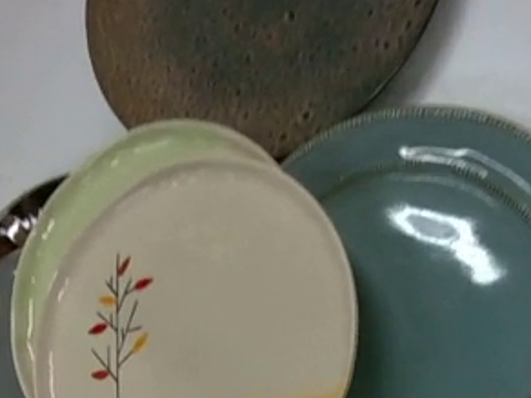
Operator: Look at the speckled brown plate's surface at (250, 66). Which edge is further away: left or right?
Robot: Left.
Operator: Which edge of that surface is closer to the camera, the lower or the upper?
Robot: Lower.
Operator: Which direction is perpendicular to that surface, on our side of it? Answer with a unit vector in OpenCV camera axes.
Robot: x=-0.41, y=-0.33, z=-0.85
